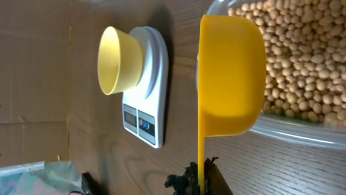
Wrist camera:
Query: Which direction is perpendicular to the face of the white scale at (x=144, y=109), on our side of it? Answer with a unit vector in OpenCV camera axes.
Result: x=-0.81, y=0.09, z=-0.58
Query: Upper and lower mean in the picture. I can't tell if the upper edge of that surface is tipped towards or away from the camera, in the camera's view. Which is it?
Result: Towards.
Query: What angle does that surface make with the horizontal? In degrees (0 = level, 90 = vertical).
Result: 7 degrees.
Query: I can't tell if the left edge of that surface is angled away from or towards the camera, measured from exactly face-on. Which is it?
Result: Away.
